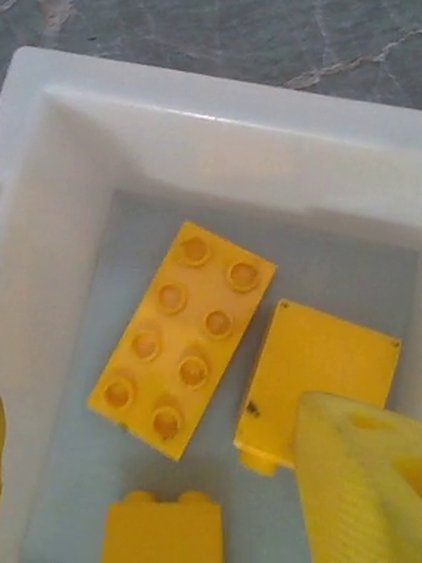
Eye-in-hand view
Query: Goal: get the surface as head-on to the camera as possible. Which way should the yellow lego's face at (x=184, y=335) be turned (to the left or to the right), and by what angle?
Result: turn it right by 3°
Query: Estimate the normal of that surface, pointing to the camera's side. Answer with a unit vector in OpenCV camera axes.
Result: (0.00, -0.12, -0.99)
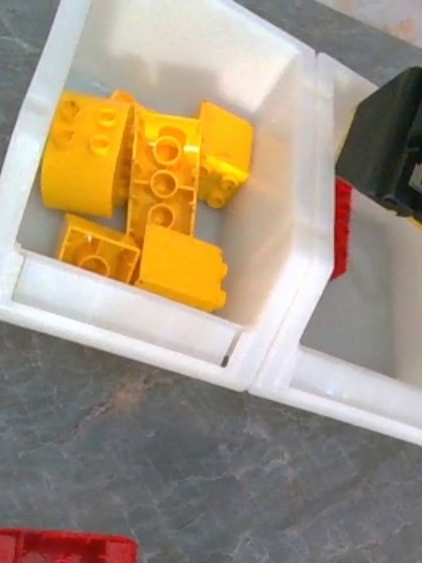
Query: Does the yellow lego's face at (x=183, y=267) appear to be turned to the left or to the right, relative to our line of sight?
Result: right
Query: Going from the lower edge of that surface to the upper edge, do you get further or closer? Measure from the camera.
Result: further
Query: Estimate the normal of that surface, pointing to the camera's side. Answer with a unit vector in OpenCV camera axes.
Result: (0.44, -0.47, -0.76)
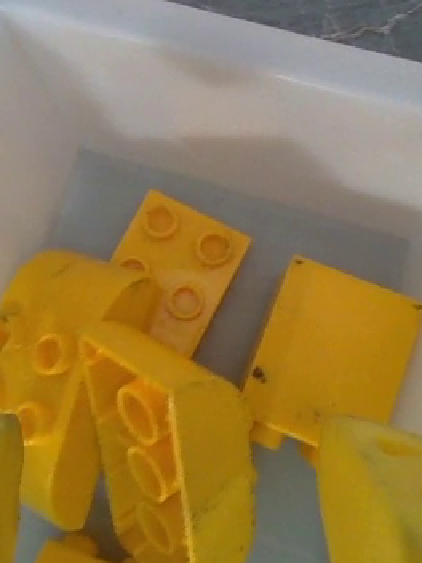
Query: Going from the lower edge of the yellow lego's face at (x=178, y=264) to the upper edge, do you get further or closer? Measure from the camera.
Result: further
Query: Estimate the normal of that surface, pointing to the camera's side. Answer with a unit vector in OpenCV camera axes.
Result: (0.07, -0.15, -0.99)
